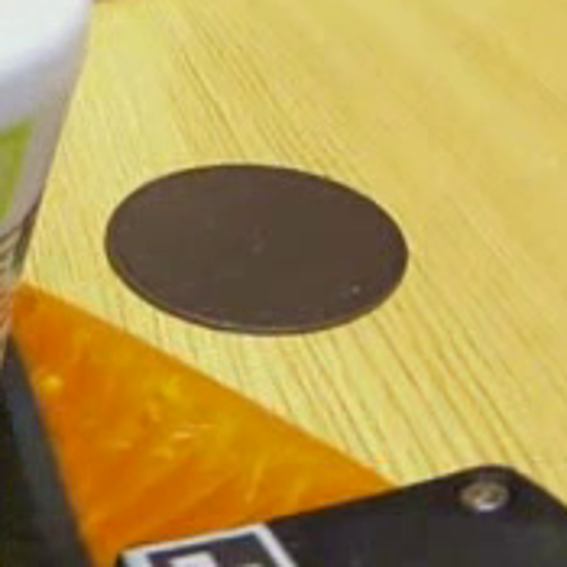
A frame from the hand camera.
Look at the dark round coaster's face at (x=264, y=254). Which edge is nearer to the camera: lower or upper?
lower

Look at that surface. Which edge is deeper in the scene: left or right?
right

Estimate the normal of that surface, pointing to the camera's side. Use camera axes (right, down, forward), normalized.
x=0.13, y=-0.68, z=-0.72

